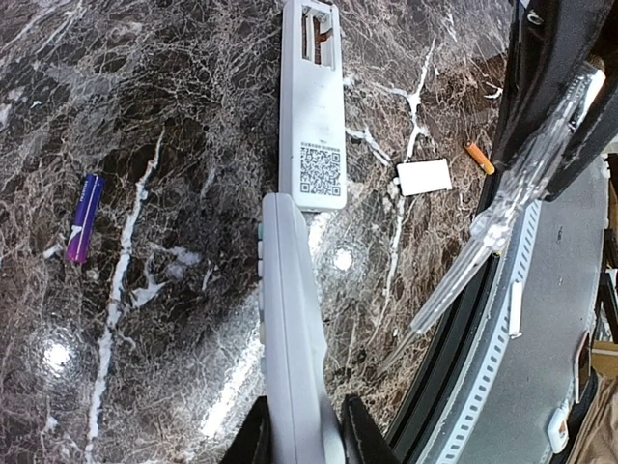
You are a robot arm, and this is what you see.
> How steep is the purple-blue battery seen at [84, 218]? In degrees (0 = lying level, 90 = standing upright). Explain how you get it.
Ends: upper [97, 175]; lower [74, 262]
Axis, lower to upper (right, down, forward): x=0.19, y=-0.97, z=0.18
Up: x=0.46, y=-0.06, z=-0.89
Result: 1 deg
